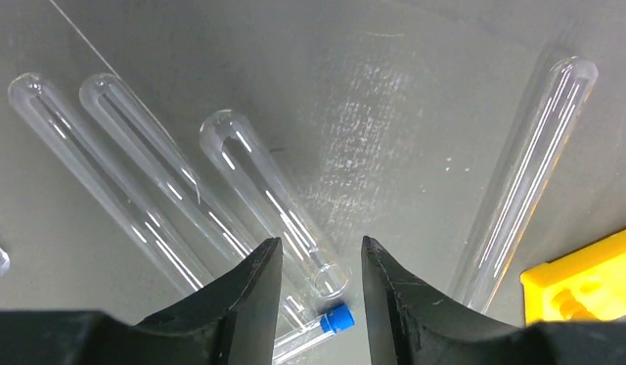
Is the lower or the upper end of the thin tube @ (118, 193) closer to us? the upper end
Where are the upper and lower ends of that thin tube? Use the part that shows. (17, 77) and (201, 289)
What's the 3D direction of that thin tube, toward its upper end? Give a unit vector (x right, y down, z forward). [-0.37, -0.76, -0.53]
